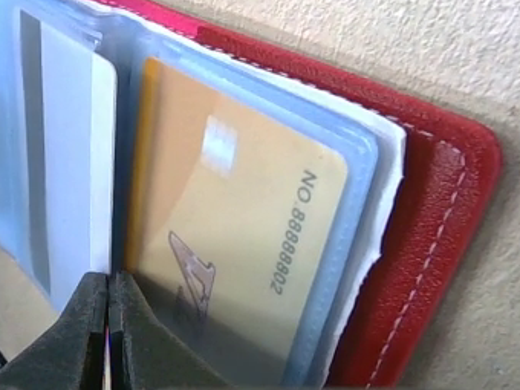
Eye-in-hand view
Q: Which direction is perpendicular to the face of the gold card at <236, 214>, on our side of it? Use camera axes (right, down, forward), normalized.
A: (-0.68, 0.21, -0.70)
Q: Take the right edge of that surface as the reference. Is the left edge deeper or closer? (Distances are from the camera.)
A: Deeper
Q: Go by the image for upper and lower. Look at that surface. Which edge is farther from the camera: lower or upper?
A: The lower edge
